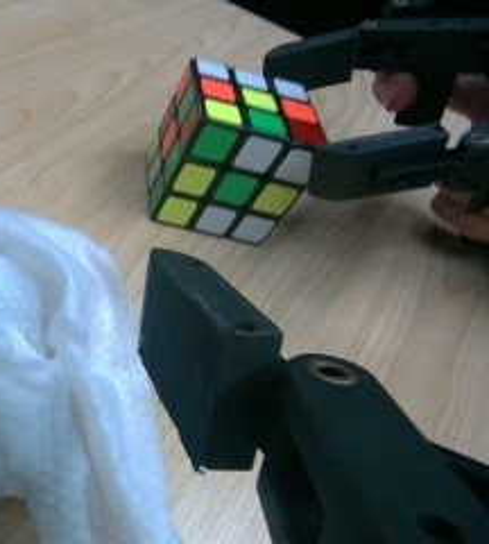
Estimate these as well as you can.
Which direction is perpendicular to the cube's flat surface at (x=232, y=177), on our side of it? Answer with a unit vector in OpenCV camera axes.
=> (0.13, 0.73, -0.67)
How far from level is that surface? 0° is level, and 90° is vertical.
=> 90°.
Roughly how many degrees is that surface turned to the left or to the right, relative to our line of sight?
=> To the right by 10°.
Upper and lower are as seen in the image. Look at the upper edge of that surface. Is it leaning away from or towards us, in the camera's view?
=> Towards us.
